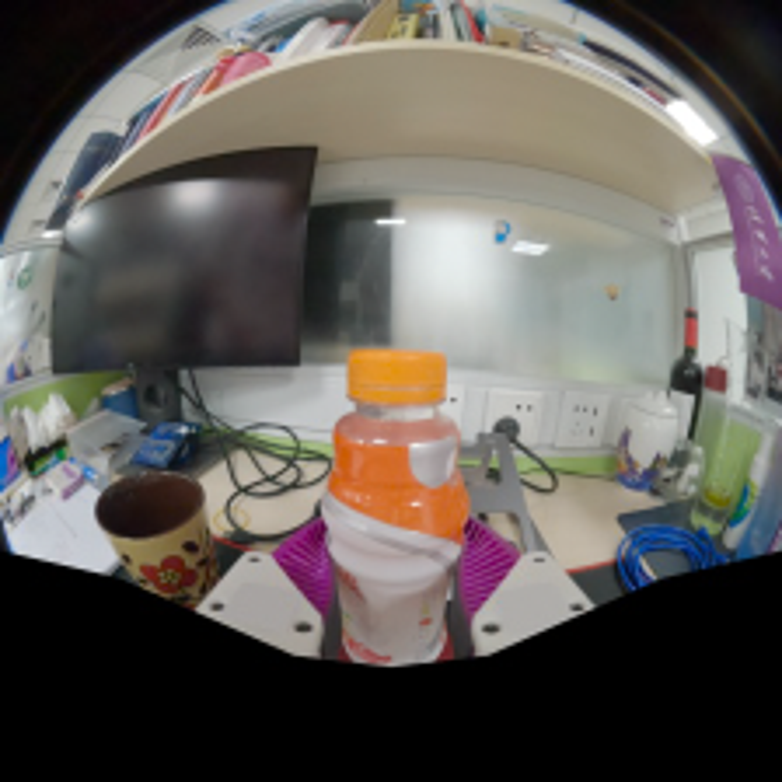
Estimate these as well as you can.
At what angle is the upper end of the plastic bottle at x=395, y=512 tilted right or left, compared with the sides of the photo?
0 degrees

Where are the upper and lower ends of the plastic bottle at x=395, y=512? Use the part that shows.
x=396, y=351 and x=394, y=665

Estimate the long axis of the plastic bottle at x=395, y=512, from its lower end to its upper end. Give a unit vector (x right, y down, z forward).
x=0.00, y=-1.00, z=-0.03

